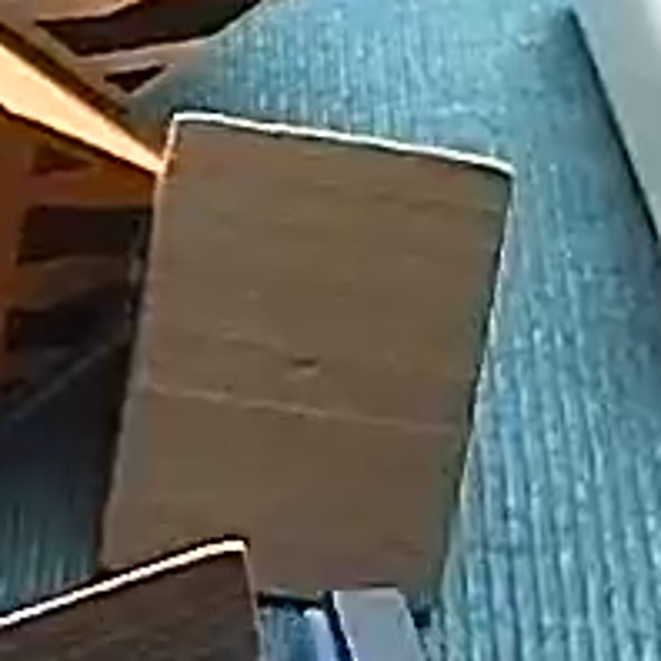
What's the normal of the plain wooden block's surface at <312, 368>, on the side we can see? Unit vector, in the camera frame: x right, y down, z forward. [0.17, 0.04, -0.99]
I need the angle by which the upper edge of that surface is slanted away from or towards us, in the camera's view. 3 degrees towards
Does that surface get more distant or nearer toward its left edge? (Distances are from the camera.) Nearer
